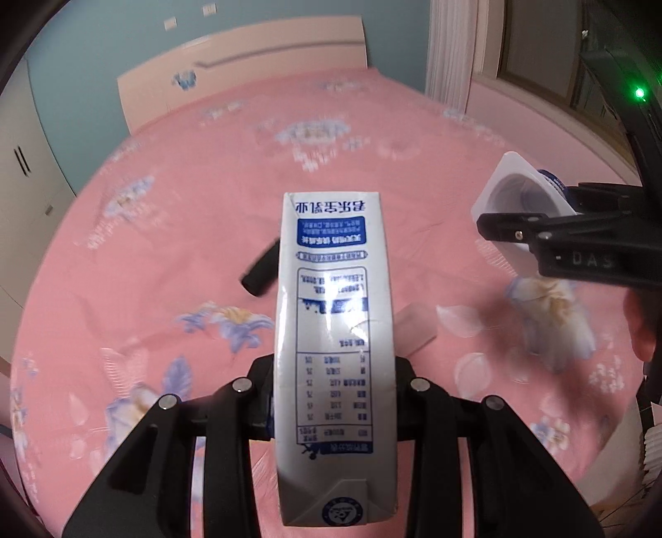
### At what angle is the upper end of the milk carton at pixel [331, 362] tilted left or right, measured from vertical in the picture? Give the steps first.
Ends: upper [331, 191]; lower [332, 528]
Result: 0°.

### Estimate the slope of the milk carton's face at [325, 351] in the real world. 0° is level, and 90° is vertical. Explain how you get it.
Normal (right, down, forward): [0.01, -0.37, -0.93]
Up: [-0.06, -0.61, -0.79]
Result: 16°.

